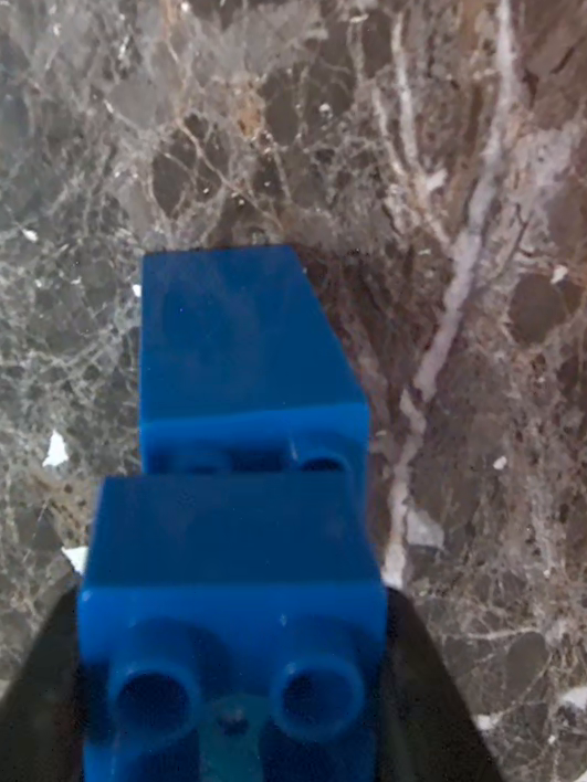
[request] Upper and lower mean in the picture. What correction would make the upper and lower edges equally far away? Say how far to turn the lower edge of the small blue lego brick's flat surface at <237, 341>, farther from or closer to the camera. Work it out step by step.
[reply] Normal (right, down, forward): (-0.03, -0.86, -0.51)
Result: turn it farther from the camera by 63 degrees
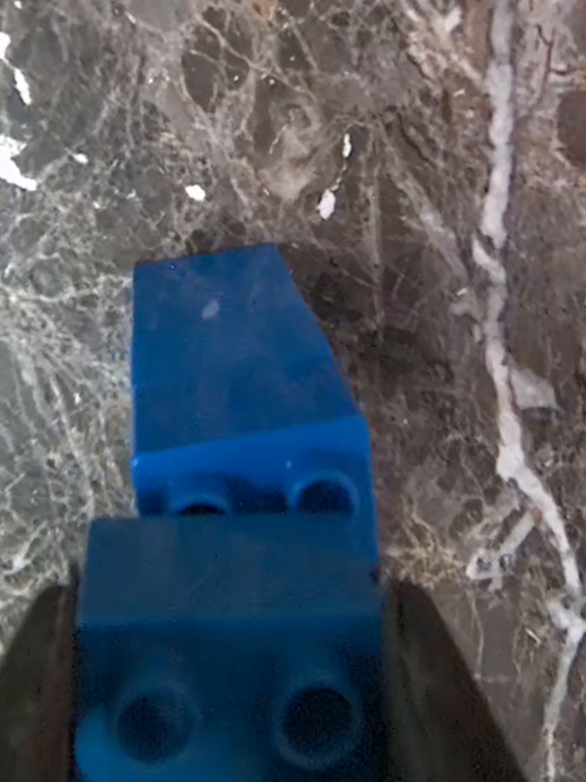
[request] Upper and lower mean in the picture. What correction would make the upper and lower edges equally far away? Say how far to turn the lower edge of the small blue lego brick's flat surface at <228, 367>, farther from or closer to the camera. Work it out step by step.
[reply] Normal (right, down, forward): (-0.10, -0.89, -0.45)
Result: turn it farther from the camera by 65 degrees
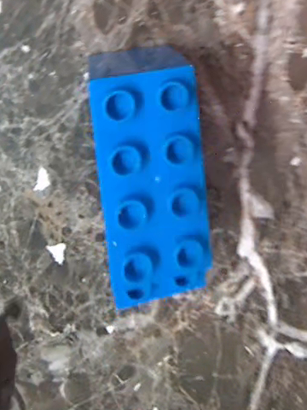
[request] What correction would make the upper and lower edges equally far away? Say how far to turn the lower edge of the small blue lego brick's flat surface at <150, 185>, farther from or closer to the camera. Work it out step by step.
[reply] Normal (right, down, forward): (0.13, 0.36, -0.92)
Result: turn it closer to the camera by 20 degrees
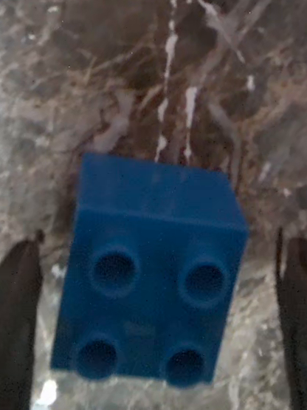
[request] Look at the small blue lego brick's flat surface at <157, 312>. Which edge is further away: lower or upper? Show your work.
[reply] Normal (right, down, forward): (0.09, 0.46, -0.89)
Result: the lower edge
